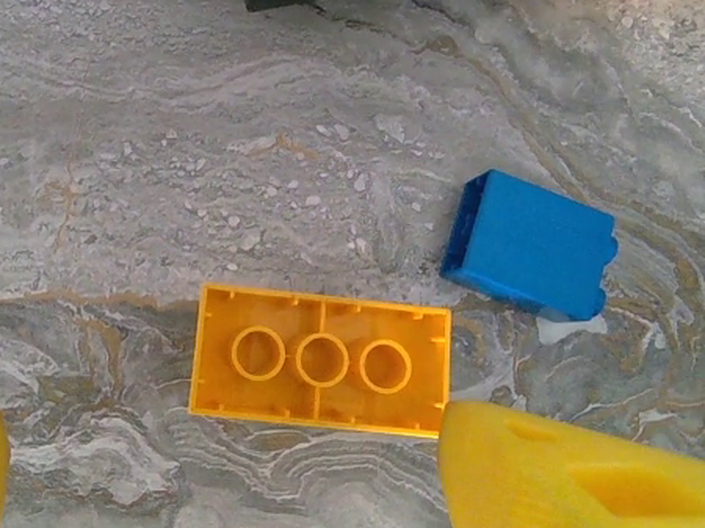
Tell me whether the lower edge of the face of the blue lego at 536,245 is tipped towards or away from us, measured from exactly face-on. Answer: towards us
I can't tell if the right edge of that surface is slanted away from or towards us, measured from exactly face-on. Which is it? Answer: away from us
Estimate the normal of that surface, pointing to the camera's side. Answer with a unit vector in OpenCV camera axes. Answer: (0.28, -0.12, -0.95)
